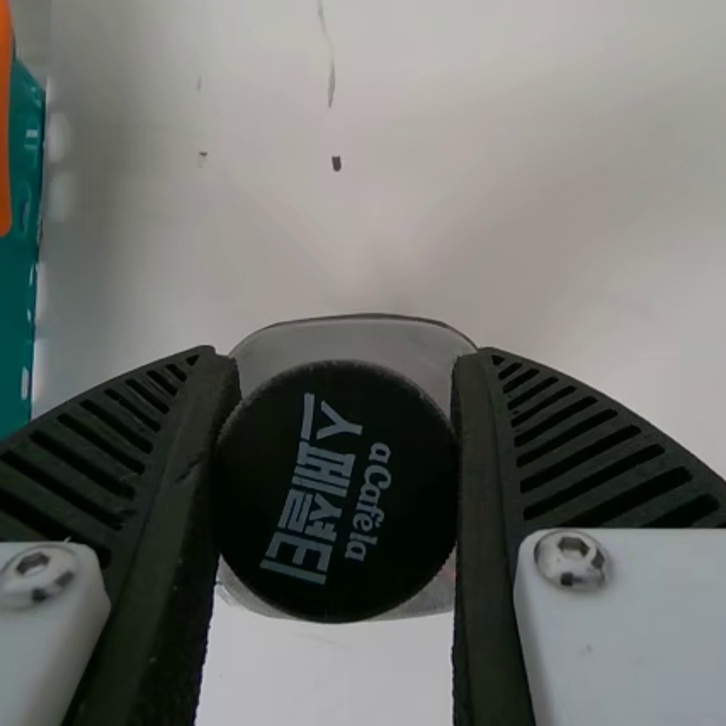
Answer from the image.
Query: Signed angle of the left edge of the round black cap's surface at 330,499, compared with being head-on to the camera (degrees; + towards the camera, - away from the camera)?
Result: -4
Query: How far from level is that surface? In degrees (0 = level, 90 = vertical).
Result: 2°
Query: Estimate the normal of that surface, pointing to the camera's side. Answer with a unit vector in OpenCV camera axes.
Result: [-0.03, -0.07, -1.00]
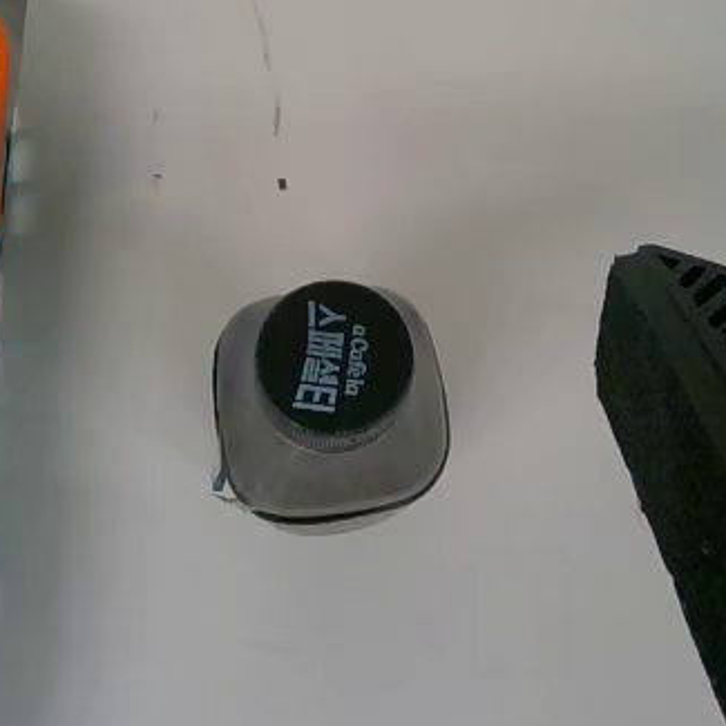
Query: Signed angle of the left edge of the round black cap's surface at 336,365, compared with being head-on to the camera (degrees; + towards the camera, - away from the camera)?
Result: 1
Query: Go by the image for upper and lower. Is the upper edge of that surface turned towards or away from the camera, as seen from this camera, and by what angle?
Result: 12° away
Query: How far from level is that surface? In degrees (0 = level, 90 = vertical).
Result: 1°
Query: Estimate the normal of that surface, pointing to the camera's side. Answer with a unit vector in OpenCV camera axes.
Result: [0.04, -0.21, -0.98]
